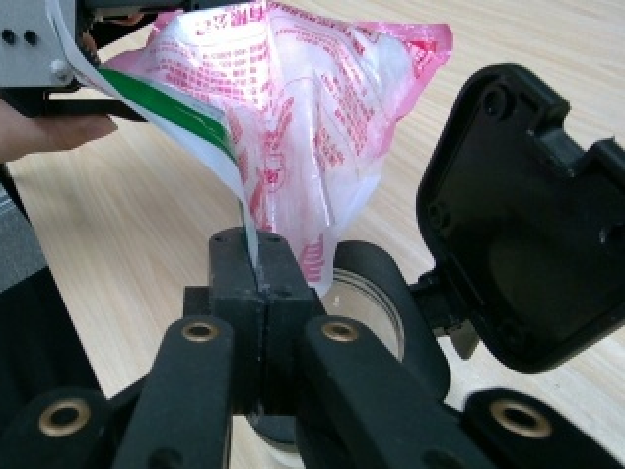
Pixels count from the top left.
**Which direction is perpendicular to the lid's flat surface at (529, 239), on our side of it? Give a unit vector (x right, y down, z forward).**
[-0.96, 0.17, -0.23]

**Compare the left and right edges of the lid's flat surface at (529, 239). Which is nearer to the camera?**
The right edge

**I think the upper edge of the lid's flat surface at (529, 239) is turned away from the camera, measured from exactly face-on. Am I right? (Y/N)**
N

